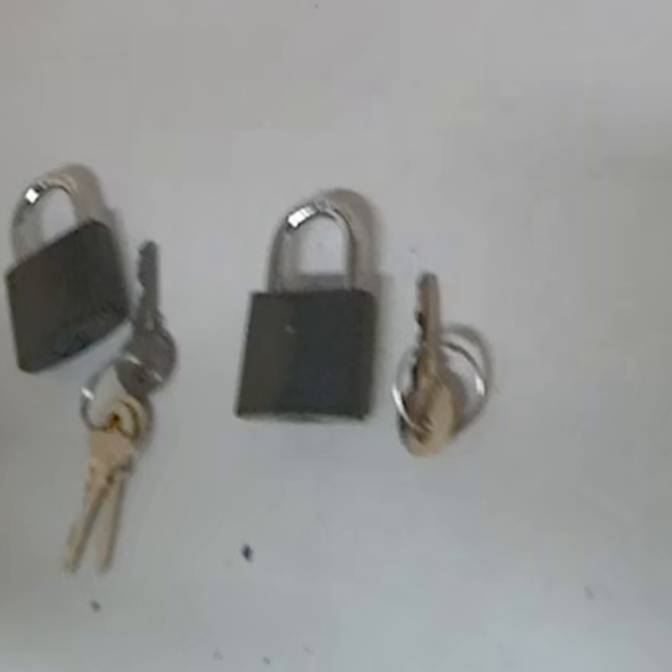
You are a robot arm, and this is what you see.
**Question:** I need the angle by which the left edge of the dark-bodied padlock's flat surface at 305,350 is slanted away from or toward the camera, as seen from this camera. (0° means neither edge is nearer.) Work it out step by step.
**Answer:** Normal (right, down, forward): [-0.41, -0.19, -0.89]
Result: 26° away from the camera.

